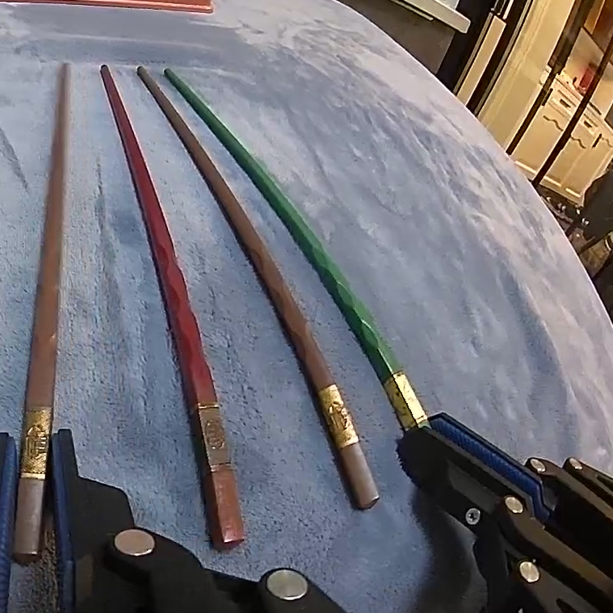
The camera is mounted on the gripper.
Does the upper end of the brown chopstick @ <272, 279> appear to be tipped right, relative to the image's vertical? No
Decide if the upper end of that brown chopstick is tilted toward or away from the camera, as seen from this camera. Away from the camera
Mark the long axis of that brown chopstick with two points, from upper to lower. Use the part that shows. <138, 68> and <369, 507>
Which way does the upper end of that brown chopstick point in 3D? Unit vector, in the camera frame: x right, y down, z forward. (-0.44, -0.80, 0.42)
